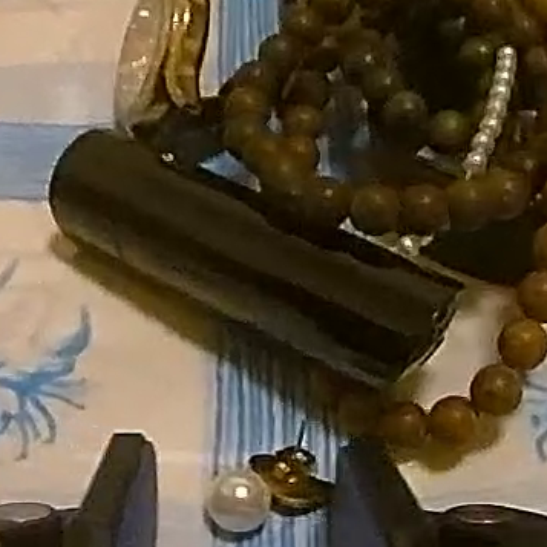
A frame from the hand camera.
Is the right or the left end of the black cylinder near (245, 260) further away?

left

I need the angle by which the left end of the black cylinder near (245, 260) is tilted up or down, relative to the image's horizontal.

up by 25°

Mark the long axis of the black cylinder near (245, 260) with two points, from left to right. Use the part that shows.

(53, 170) and (437, 349)

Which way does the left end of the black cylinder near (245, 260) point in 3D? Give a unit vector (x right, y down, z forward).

x=-0.81, y=-0.38, z=0.44

